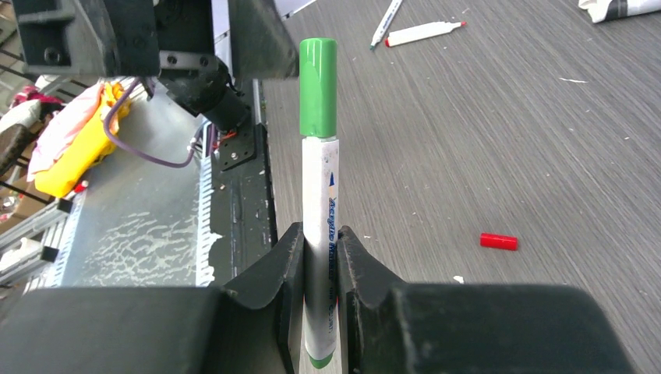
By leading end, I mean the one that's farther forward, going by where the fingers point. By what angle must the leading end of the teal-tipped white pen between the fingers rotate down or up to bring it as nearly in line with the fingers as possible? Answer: Turn it down by 53°
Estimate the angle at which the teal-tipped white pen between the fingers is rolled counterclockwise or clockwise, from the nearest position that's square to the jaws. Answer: 0°
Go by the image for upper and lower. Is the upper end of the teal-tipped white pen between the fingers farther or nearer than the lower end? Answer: Nearer
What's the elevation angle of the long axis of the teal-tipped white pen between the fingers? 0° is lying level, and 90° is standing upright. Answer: 37°
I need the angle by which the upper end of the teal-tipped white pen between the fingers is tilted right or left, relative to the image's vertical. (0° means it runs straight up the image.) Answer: 0°
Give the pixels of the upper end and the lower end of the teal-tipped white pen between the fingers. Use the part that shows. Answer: (320, 38) and (319, 368)
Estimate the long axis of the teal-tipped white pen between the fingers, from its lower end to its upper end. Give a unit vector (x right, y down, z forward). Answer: [0.01, -0.98, -0.21]
